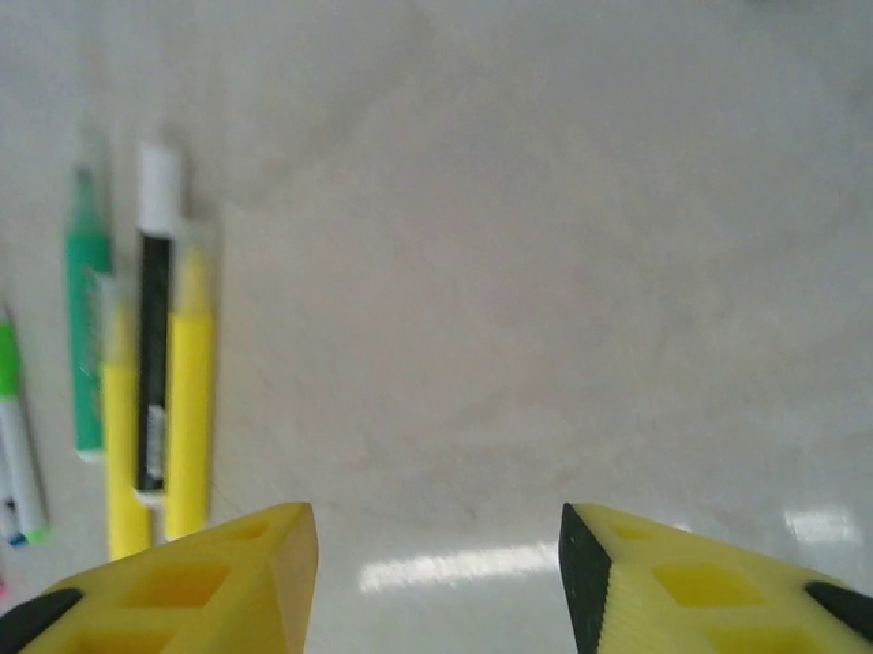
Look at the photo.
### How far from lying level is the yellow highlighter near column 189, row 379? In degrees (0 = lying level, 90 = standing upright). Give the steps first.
Ends: upper column 192, row 229; lower column 187, row 536
Axis, lower to upper (right, down, forward): x=0.11, y=-0.98, z=-0.19
Up: x=-0.32, y=0.15, z=-0.94
Result: 0 deg

